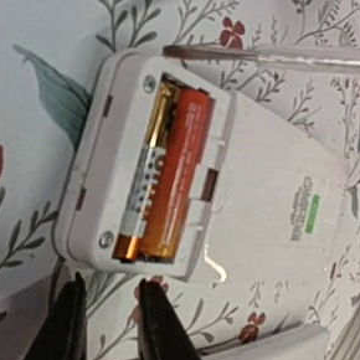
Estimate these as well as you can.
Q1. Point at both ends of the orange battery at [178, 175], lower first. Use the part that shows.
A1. [157, 259] and [197, 90]

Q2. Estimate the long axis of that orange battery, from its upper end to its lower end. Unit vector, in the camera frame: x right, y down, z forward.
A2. (-0.23, 0.97, -0.05)

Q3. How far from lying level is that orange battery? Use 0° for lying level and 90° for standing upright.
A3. 2 degrees

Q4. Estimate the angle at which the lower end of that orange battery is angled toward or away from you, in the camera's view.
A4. 3 degrees toward me

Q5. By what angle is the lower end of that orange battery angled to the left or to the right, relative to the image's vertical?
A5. 13 degrees to the left

